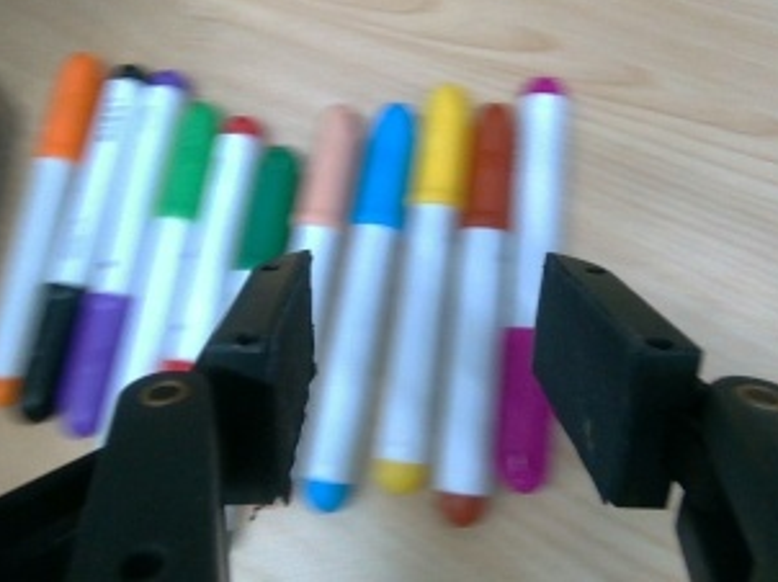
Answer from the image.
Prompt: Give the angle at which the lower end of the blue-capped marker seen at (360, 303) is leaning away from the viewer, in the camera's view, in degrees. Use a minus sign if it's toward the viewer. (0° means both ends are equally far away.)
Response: -11

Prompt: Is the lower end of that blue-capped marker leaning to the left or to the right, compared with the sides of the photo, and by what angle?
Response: 11° to the left

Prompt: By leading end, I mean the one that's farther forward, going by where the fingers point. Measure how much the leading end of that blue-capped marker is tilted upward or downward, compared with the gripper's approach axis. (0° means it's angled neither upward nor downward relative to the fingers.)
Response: 59° upward

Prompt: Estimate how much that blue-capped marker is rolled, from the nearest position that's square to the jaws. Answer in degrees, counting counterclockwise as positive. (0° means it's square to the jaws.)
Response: -12

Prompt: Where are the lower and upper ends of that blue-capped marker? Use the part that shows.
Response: (321, 510) and (398, 104)

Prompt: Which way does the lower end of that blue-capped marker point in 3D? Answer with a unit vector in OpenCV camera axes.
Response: [-0.17, 0.97, -0.19]

